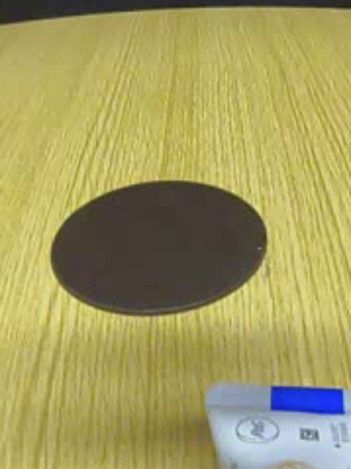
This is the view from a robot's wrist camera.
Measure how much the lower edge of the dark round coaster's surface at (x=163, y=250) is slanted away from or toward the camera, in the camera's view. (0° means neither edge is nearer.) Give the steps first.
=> Normal (right, down, forward): [-0.09, -0.76, -0.65]
Result: Toward by 48°
